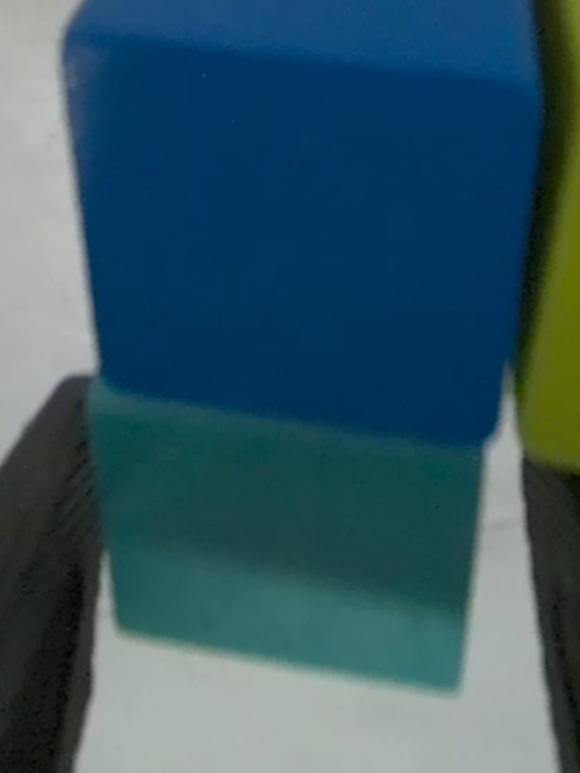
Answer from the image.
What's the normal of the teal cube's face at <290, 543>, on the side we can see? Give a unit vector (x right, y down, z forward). [-0.16, 0.73, -0.67]
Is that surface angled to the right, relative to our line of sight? No
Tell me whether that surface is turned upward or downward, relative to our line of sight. Downward
